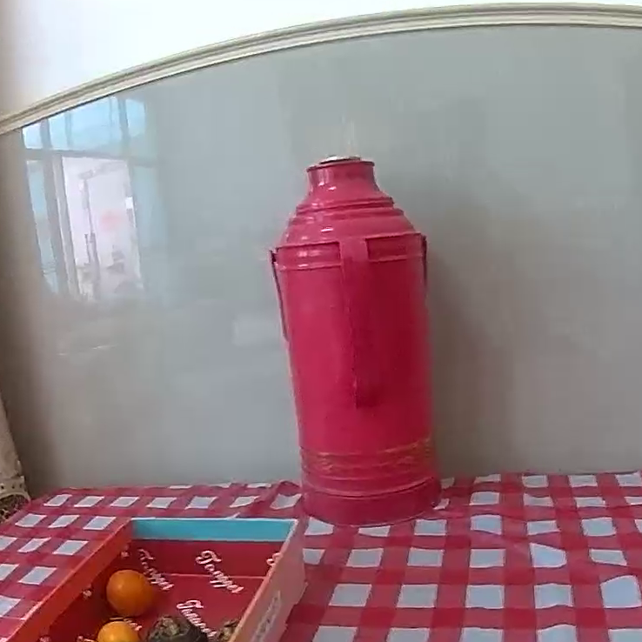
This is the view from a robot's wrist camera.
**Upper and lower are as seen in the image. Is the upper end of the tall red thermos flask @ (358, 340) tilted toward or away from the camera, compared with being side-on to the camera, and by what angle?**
toward by 8 degrees

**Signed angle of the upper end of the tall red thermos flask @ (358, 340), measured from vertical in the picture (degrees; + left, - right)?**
5

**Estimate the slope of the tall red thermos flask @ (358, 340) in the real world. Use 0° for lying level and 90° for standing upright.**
88 degrees

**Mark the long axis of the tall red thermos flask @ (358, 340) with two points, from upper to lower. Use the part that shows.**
(343, 157) and (372, 524)

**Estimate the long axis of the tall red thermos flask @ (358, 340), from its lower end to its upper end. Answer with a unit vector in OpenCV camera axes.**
x=-0.09, y=-0.99, z=-0.09

